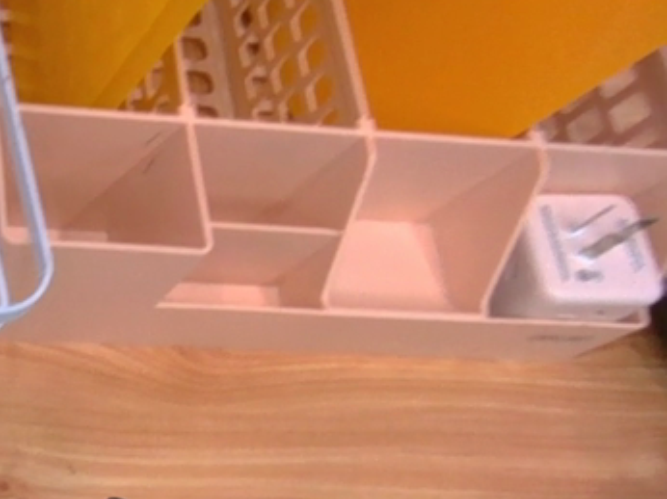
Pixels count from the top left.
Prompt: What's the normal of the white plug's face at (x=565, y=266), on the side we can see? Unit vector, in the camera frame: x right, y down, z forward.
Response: [0.49, -0.46, -0.74]

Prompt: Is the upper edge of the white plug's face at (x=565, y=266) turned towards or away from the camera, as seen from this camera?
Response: away

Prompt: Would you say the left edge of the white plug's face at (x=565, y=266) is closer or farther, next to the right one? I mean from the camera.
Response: closer

